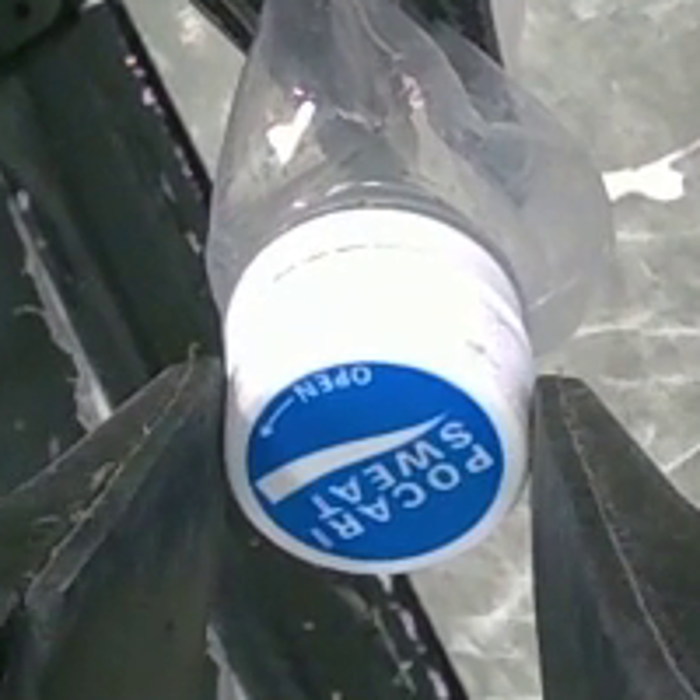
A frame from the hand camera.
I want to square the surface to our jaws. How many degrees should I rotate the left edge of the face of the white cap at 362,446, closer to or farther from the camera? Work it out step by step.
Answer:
Normal (right, down, forward): (0.01, 0.51, -0.86)
Line between the fingertips: (1.00, 0.00, -0.06)
Result: turn it farther from the camera by 3°
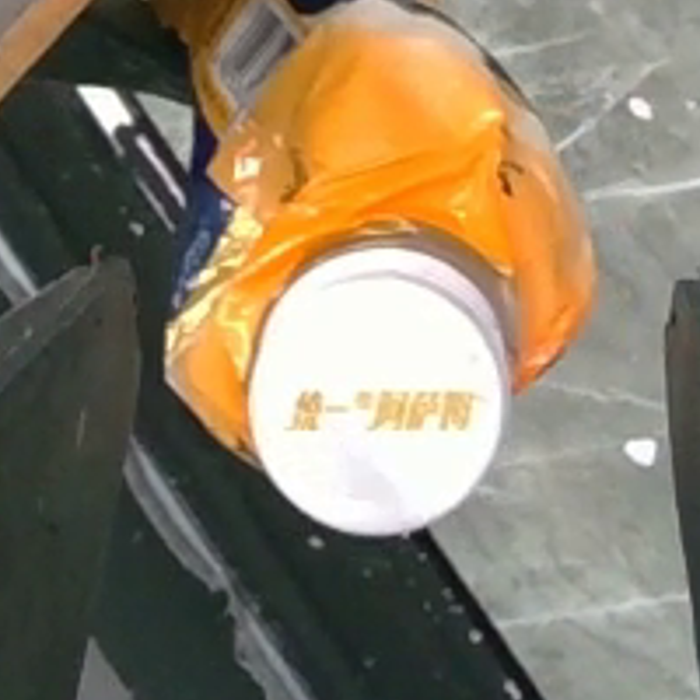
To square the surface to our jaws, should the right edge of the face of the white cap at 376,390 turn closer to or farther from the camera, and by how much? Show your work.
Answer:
Normal (right, down, forward): (-0.05, 0.19, -0.98)
Line between the fingertips: (1.00, 0.01, -0.07)
Result: turn it closer to the camera by 1°
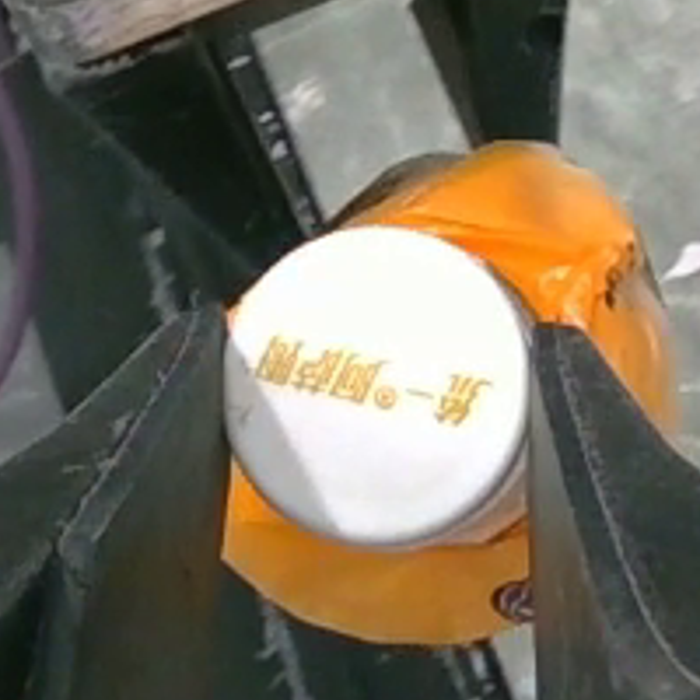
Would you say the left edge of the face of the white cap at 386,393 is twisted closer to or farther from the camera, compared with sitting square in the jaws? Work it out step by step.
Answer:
Normal (right, down, forward): (-0.21, -0.15, -0.97)
Line between the fingertips: (1.00, 0.00, -0.06)
Result: farther from the camera
